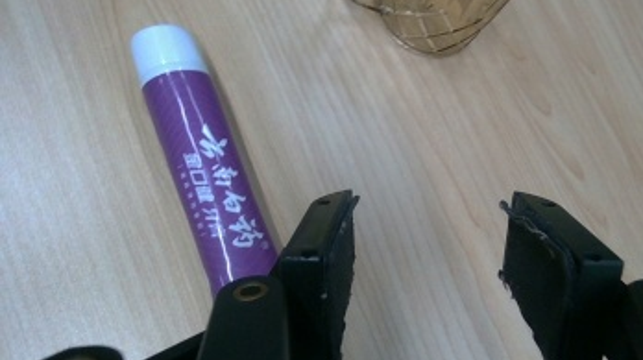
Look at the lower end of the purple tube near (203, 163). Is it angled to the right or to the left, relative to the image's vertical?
to the right
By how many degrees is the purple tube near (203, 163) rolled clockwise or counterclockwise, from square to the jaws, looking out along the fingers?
23° counterclockwise
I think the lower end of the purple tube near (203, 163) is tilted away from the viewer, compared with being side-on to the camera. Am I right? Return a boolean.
false
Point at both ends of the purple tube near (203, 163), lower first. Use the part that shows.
(246, 282) and (155, 26)
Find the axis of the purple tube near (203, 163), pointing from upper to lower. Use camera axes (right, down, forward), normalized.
(0.34, 0.92, -0.18)
